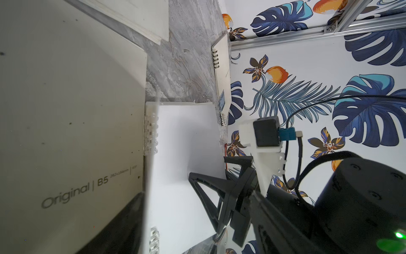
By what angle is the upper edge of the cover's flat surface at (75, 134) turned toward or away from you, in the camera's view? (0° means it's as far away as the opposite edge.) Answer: Toward me by 5°
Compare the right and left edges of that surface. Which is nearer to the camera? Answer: The left edge
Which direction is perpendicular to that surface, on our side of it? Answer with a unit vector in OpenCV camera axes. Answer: [0.93, 0.05, -0.36]
